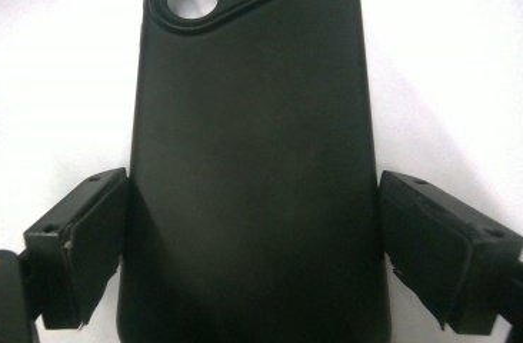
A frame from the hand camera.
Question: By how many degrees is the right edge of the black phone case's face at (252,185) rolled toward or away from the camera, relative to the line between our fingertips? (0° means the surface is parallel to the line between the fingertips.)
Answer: 4° toward

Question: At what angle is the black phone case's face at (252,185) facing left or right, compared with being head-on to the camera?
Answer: 3° right

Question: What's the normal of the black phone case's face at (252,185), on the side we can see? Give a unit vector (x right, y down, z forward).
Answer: x=0.08, y=-0.14, z=-0.99

